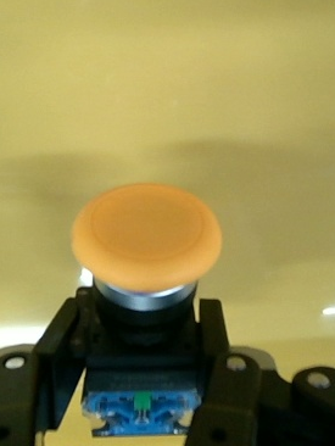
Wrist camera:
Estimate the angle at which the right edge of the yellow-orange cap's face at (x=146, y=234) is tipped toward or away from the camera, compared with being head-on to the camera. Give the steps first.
Normal (right, down, forward): x=-0.05, y=-0.65, z=-0.75
Result: Toward by 6°.

